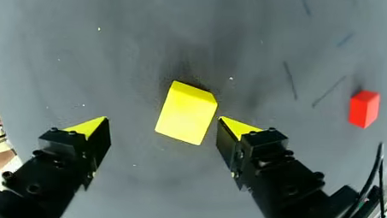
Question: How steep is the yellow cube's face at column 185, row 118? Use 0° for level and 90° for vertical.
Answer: 1 degree.

